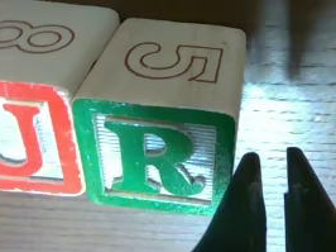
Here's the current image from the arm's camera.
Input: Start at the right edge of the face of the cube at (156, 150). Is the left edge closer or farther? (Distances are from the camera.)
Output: farther
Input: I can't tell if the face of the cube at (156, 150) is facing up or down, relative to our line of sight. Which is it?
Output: down
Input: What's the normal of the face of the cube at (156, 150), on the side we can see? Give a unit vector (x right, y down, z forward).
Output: (-0.20, 0.65, -0.73)
